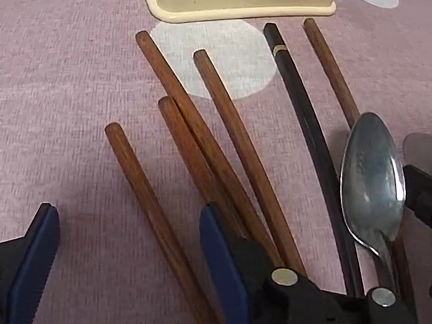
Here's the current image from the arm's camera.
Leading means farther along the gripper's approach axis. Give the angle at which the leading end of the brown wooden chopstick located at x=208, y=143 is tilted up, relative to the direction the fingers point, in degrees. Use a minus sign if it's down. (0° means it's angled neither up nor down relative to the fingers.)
39
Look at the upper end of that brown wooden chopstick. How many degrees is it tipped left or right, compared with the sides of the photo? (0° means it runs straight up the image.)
Left by 30°.
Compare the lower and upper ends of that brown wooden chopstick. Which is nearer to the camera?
Lower.
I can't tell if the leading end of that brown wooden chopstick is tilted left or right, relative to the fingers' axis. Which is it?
Left.
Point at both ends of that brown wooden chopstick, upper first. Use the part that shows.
x=139, y=32 and x=271, y=257
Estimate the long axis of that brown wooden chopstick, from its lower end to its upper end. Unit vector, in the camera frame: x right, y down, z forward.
x=-0.47, y=-0.81, z=0.35
